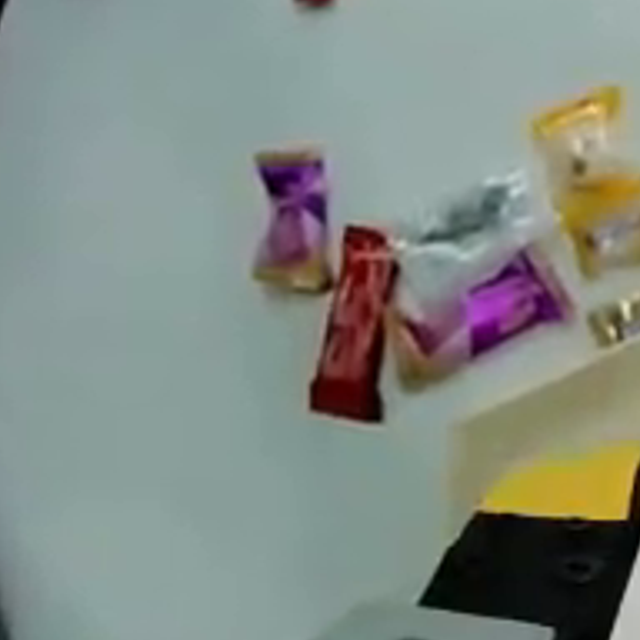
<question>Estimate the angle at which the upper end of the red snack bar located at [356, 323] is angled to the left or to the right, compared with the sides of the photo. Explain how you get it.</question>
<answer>Ends: upper [376, 229]; lower [341, 417]
Result: To the right by 10 deg.</answer>
